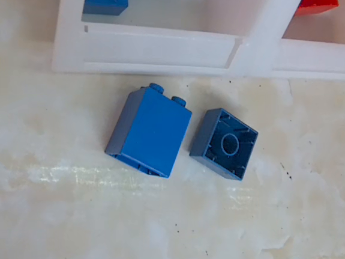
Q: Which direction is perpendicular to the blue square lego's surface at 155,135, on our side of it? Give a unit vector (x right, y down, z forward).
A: x=0.39, y=-0.04, z=-0.92
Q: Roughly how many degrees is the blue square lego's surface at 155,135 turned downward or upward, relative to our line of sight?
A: up by 2°
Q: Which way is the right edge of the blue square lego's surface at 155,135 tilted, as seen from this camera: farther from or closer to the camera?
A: farther
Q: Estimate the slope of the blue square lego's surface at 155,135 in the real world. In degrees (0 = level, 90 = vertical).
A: 1°
